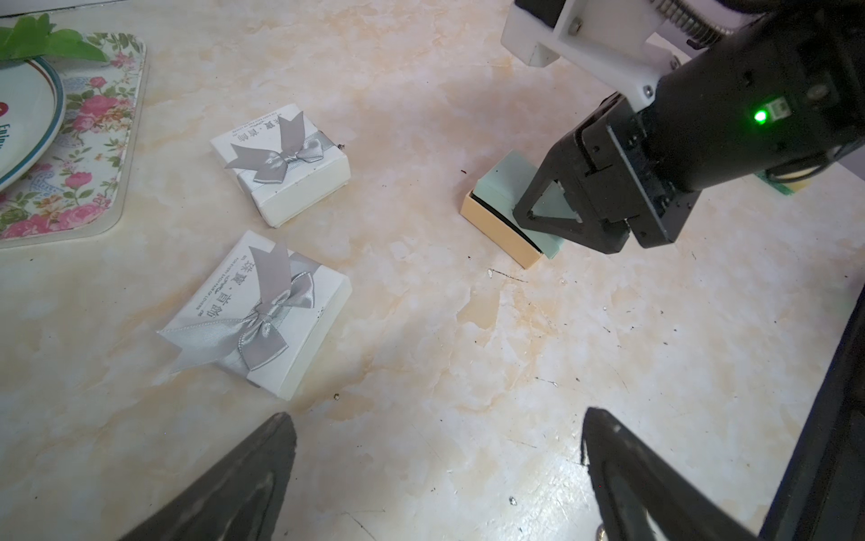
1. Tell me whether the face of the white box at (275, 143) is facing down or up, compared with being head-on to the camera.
up
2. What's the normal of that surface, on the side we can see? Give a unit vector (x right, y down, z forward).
(0.11, -0.42, -0.90)
